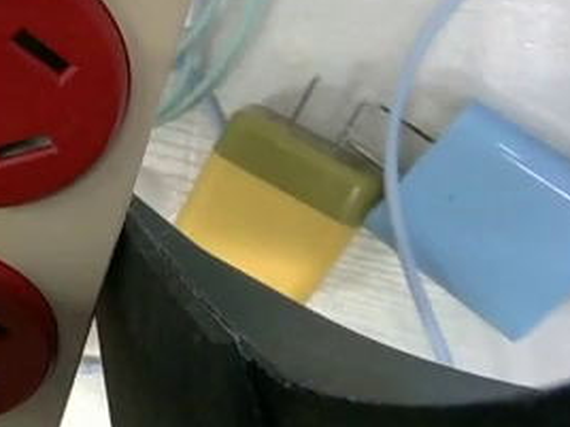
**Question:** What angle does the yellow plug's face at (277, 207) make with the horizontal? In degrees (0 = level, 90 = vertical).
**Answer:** 5 degrees

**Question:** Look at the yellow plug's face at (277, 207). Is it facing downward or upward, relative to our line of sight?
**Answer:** down

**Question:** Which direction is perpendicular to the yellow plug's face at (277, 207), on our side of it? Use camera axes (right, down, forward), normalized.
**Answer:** x=-0.18, y=0.25, z=-0.95

